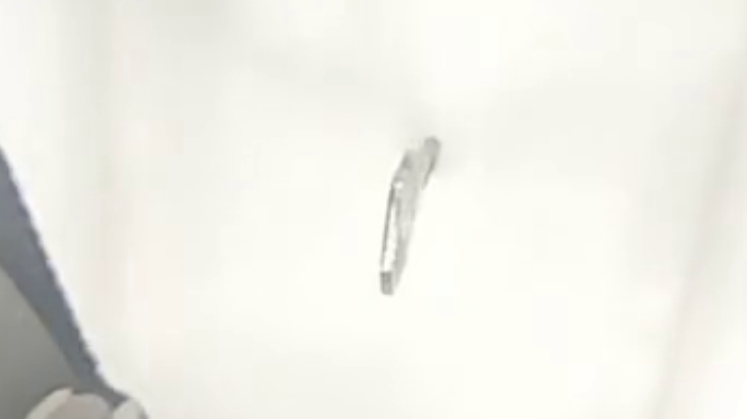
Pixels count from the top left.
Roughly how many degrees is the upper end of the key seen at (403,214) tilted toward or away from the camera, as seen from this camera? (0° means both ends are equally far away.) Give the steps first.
Ends: upper (422,133); lower (384,295)
Axis, lower to upper (right, down, forward): (0.20, -0.91, -0.36)
Result: Toward by 21°.
